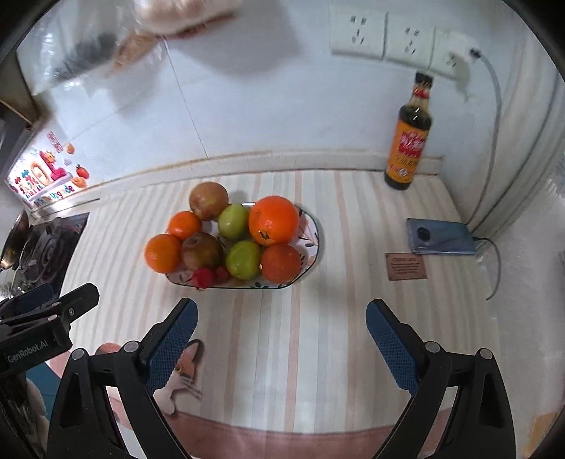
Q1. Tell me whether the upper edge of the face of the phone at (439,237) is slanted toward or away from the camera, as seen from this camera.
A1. Away from the camera.

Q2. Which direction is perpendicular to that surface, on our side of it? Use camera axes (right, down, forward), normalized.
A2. [-0.08, -0.55, -0.83]

